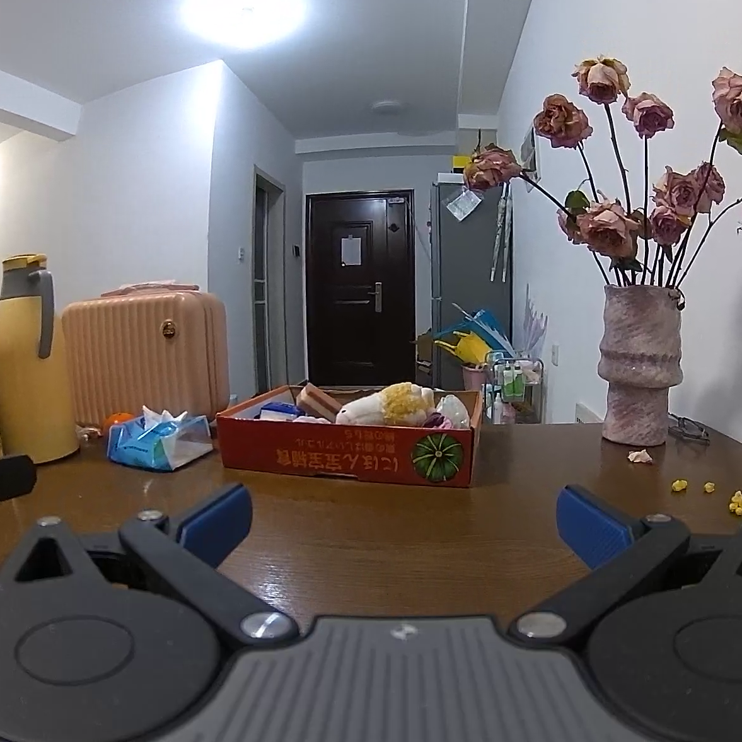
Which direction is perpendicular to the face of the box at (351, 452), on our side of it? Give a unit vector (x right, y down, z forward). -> x=-0.26, y=0.19, z=-0.95
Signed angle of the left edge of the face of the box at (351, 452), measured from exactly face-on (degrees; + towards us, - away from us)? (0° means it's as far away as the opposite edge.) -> -19
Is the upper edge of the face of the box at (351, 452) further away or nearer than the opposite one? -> Nearer.
